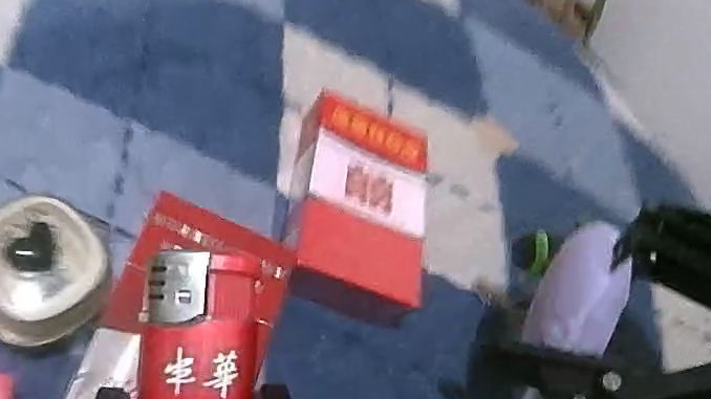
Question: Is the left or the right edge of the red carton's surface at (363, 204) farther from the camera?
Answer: the right edge

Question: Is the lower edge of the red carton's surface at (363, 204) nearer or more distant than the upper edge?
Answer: nearer

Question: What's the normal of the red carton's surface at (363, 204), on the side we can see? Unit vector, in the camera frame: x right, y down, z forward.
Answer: (0.49, -0.47, -0.74)

